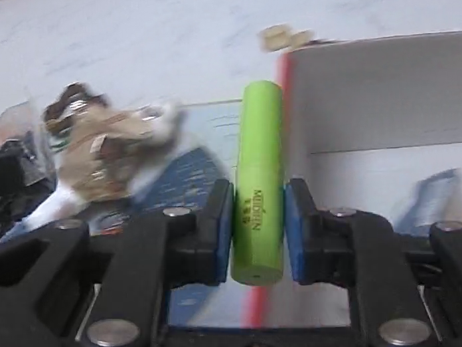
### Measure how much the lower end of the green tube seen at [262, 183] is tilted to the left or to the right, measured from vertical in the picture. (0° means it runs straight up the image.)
3° left

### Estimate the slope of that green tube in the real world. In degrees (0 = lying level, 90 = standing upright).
3°

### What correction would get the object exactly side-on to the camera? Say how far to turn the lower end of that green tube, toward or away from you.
turn it 35° away from me

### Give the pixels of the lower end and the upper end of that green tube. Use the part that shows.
[256, 285] and [266, 81]

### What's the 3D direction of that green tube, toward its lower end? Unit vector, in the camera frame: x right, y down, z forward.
x=-0.08, y=0.82, z=-0.57

